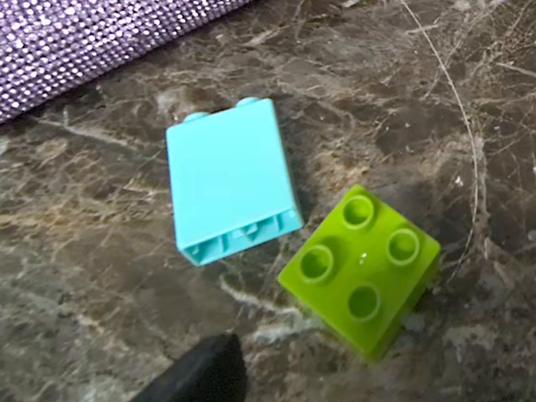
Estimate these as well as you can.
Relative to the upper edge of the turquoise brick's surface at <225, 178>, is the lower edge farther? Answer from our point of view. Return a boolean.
False
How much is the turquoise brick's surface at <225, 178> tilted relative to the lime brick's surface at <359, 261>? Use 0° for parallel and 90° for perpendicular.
2°.
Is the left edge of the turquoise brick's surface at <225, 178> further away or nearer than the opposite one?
Further away.
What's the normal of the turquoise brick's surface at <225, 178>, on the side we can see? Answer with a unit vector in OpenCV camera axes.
x=-0.25, y=-0.38, z=-0.89
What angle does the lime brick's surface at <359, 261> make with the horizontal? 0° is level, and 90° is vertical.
0°.
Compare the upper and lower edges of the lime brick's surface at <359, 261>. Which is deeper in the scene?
Upper.
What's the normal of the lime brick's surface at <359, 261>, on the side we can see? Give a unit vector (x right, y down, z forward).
x=-0.22, y=-0.39, z=-0.89
